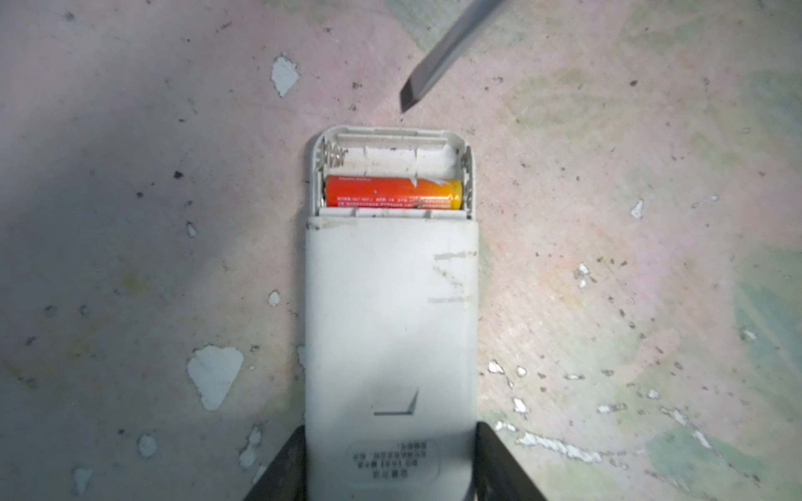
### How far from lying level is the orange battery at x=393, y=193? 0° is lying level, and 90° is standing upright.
1°

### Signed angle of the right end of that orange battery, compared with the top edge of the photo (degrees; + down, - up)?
2

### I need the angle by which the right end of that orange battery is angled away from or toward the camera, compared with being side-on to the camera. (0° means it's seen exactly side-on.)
5° away from the camera

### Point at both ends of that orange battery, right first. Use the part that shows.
x=462, y=195 and x=325, y=191

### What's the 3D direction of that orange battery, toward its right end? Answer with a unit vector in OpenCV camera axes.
(0.99, 0.02, 0.11)

